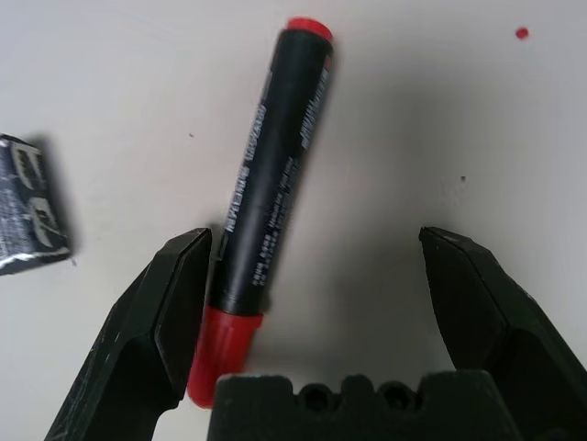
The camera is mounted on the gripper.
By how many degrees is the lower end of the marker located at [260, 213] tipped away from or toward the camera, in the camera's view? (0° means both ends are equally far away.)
0 degrees

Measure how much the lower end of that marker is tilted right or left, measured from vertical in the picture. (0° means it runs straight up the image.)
15 degrees left

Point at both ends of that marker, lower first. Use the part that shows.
[207, 408] and [313, 19]

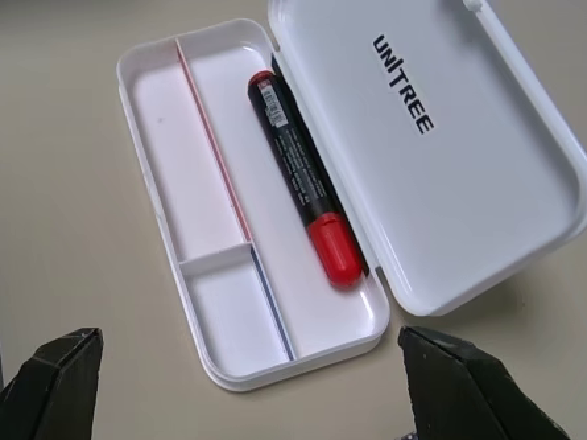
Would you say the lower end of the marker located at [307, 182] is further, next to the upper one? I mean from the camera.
no

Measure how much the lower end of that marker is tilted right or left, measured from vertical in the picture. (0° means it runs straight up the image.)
24 degrees right

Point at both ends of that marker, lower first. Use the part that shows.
[353, 286] and [258, 72]

